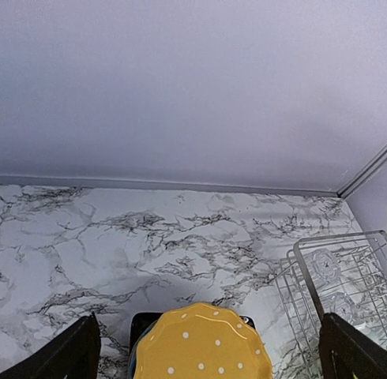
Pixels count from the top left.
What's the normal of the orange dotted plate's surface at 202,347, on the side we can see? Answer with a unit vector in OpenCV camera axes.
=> (0.50, -0.58, -0.64)
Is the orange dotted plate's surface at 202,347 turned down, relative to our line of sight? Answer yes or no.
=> no
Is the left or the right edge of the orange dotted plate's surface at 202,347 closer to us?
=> left
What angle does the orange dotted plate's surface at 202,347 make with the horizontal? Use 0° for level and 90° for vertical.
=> 7 deg
